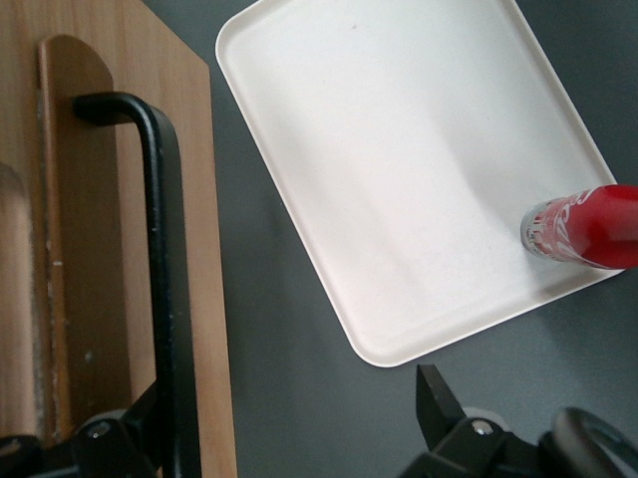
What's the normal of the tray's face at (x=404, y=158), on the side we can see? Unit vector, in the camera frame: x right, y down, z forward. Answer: x=-0.21, y=0.01, z=-0.98
